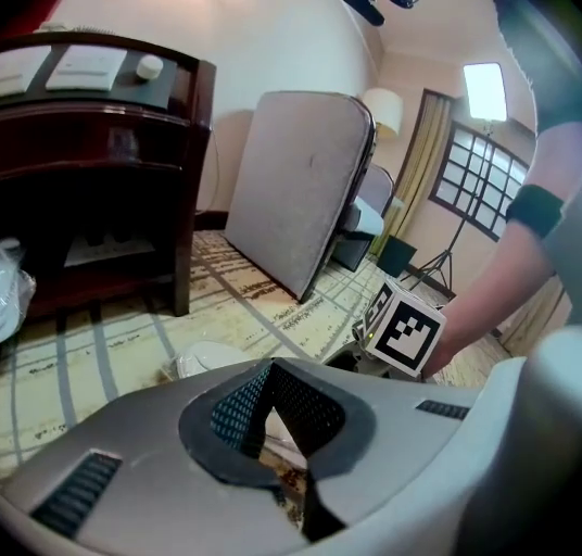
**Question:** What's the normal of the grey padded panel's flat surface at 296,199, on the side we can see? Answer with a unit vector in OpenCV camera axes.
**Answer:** x=-0.62, y=0.17, z=-0.77

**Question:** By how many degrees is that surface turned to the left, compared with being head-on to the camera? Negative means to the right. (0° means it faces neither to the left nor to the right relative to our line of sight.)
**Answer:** 37

